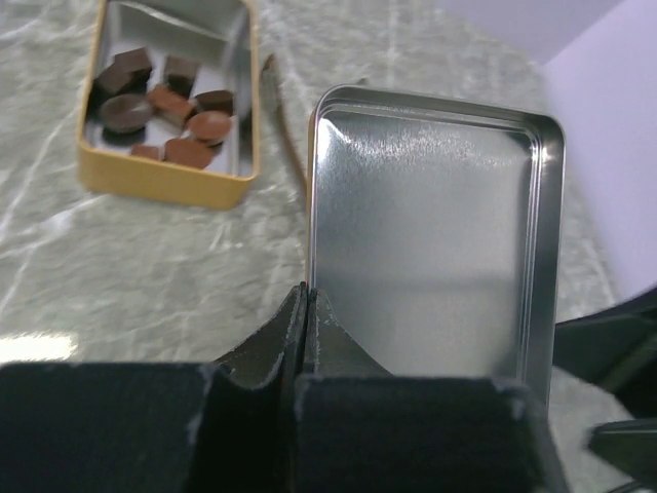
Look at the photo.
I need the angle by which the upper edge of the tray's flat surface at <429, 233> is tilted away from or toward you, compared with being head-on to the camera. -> 4° toward
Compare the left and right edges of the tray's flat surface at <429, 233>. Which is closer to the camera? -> left
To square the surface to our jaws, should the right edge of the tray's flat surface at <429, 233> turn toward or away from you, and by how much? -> turn it 19° toward me
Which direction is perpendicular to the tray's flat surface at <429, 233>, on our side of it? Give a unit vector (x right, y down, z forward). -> (0.32, 0.09, -0.94)
